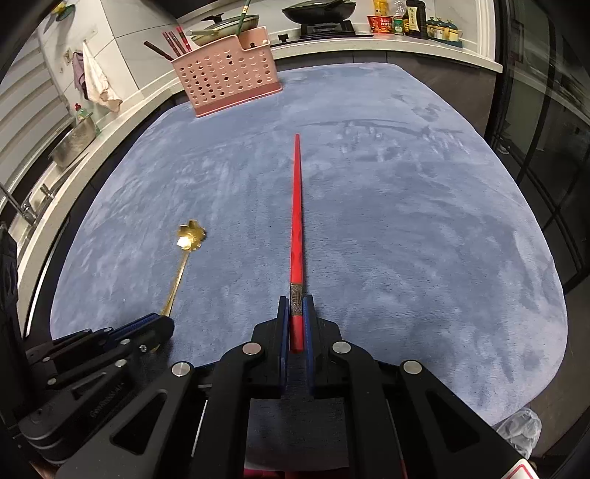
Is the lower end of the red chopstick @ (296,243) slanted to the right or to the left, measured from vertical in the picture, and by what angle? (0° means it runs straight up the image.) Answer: 0°
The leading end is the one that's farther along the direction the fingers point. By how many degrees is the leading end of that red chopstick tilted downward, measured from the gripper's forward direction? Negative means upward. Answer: -38
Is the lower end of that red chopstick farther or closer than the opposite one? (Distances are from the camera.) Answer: Closer
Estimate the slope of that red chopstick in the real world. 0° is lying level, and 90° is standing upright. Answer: 5°
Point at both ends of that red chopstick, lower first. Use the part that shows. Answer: (296,352) and (297,133)
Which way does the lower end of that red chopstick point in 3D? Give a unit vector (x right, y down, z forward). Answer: [-0.01, 0.77, -0.63]
